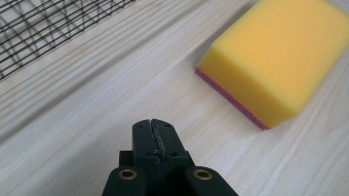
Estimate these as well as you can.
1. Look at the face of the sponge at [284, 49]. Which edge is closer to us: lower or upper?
the lower edge
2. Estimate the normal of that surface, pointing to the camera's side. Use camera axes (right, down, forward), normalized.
x=0.29, y=-0.44, z=-0.85
